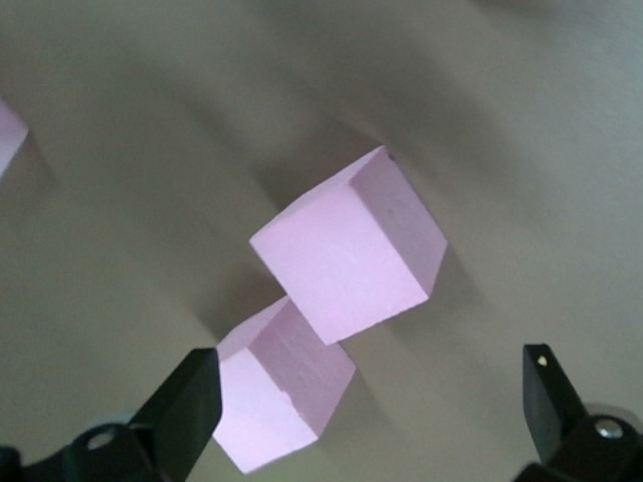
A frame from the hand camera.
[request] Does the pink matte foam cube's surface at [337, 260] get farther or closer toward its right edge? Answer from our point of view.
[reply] closer
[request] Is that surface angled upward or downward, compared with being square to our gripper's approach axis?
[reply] downward
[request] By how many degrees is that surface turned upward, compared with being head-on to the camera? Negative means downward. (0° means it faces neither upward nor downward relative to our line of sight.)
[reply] -28
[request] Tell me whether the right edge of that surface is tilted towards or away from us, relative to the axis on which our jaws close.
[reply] towards us
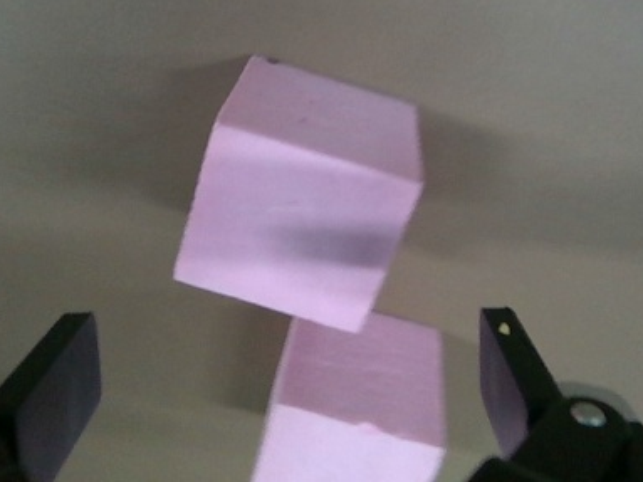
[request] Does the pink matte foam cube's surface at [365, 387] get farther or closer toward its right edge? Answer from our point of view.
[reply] farther
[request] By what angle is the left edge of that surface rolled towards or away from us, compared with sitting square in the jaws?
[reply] 15 deg towards us
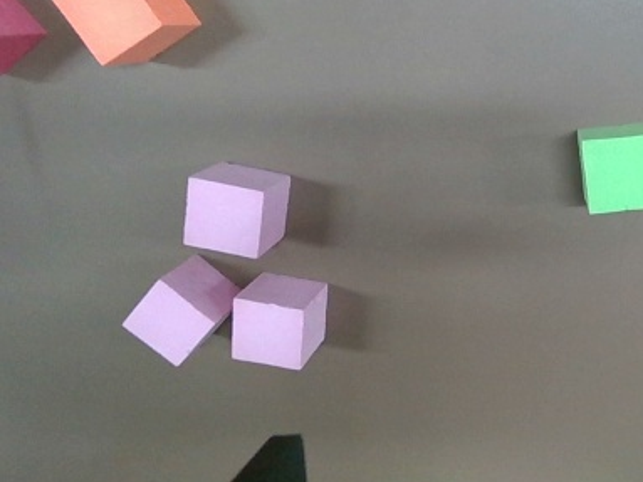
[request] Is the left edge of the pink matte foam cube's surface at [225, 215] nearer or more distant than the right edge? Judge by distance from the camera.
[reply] more distant
